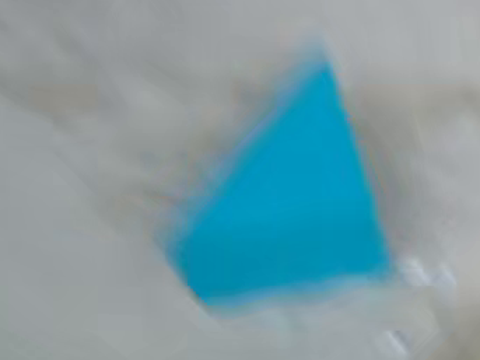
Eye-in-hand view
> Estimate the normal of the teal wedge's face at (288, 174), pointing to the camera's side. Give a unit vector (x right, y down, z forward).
x=-0.19, y=-0.53, z=-0.83
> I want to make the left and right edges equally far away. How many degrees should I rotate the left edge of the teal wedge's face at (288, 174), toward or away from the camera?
Turn it toward the camera by 11 degrees.
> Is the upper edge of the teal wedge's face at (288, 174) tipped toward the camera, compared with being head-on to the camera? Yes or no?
No.
